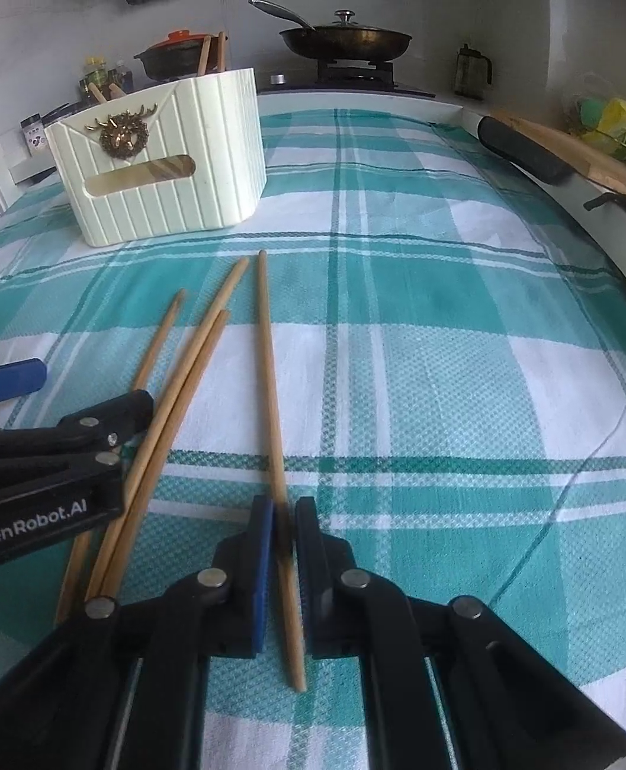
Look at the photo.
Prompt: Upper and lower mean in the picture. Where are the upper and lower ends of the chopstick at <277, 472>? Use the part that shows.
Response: <258, 250> and <299, 692>

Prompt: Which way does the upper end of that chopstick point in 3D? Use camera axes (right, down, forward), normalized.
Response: x=-0.14, y=-0.77, z=0.63

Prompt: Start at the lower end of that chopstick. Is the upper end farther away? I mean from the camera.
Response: yes

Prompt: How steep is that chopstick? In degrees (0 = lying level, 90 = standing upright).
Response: 1°

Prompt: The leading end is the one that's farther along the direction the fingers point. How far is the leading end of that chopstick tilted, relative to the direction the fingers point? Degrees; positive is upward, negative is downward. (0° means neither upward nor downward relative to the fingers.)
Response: 40

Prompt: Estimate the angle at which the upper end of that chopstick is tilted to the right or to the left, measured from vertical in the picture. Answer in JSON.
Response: {"direction": "left", "degrees": 5}

